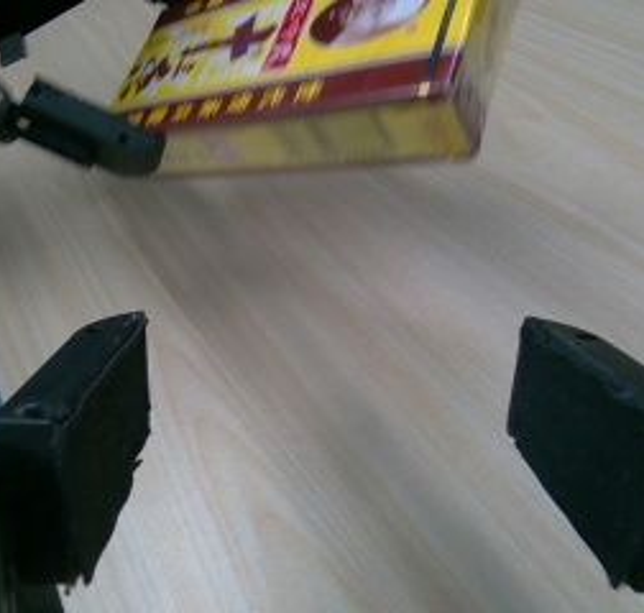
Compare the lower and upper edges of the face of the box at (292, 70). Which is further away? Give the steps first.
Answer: Normal (right, down, forward): [-0.46, -0.41, -0.79]
Result: upper
